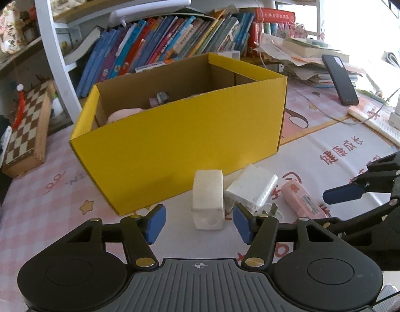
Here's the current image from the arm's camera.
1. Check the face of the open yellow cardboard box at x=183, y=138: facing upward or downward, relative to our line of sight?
downward
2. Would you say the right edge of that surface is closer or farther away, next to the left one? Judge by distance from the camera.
farther away
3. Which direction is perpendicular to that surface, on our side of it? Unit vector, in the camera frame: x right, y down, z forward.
[0.39, 0.57, -0.72]
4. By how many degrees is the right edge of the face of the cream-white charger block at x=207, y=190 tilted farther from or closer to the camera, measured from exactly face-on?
4° closer to the camera
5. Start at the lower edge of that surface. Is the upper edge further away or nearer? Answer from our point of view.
further away
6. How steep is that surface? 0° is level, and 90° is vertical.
2°
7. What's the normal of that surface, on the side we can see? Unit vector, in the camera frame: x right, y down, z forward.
[-0.08, -0.75, -0.66]
